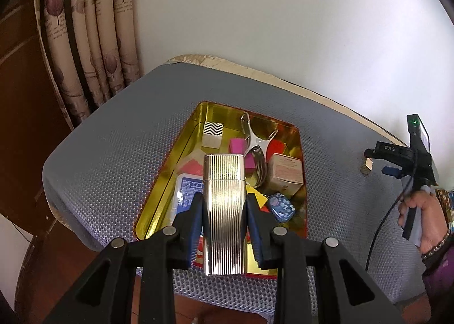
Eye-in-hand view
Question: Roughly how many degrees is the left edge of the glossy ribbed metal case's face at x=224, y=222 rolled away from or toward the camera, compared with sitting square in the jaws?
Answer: Toward the camera by 2°.

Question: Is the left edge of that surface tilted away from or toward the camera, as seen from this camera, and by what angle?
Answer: Toward the camera by 3°.

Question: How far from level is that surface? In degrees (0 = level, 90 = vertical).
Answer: 18°.

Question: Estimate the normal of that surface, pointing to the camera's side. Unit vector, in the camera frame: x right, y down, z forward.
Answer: (0.07, -0.31, -0.95)

